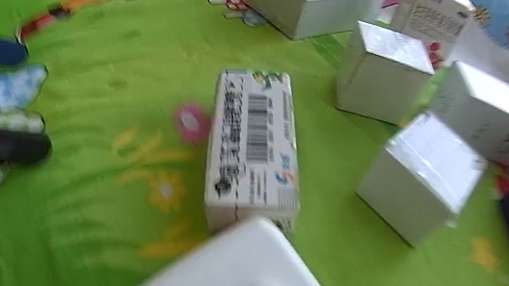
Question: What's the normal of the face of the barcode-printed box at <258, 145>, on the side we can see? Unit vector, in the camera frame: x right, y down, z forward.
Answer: [0.05, -0.64, -0.76]

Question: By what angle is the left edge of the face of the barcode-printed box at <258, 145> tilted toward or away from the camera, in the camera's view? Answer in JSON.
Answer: {"direction": "toward", "degrees": 4}

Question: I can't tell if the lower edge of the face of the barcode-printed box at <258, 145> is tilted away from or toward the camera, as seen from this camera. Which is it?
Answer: Toward

